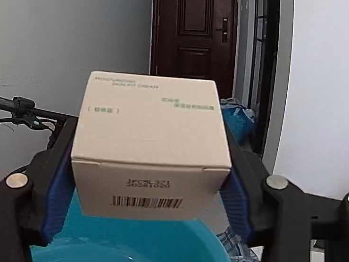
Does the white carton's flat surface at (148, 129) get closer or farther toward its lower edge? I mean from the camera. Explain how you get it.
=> Normal (right, down, forward): [0.15, -0.55, -0.82]
Result: Closer.
